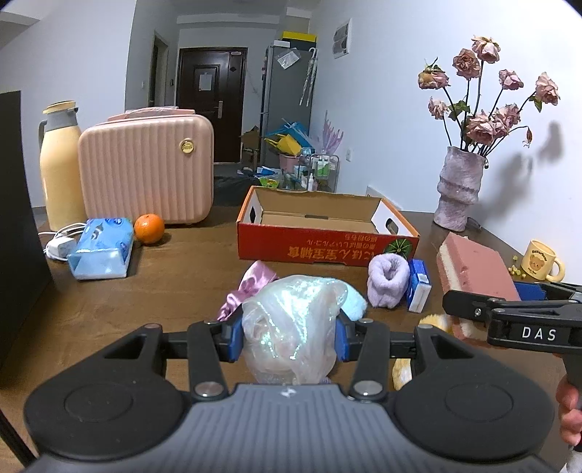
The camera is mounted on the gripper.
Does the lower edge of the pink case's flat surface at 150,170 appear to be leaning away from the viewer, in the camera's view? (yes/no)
yes
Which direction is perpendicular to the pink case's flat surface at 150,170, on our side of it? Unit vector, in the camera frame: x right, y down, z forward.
(0.24, 0.44, -0.86)
